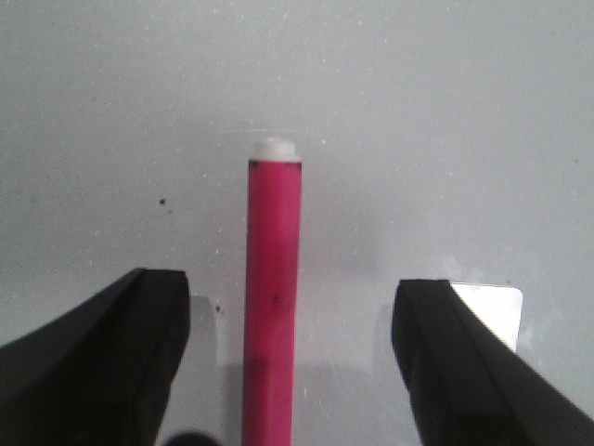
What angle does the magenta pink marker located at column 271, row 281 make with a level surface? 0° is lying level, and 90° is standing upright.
0°
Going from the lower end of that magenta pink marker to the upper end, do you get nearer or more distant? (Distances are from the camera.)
nearer
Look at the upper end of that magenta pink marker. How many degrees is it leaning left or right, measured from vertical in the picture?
2° right
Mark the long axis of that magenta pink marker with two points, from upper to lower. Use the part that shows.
column 276, row 137 and column 265, row 445
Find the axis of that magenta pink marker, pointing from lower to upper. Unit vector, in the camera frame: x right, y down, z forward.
[0.04, -0.99, -0.15]
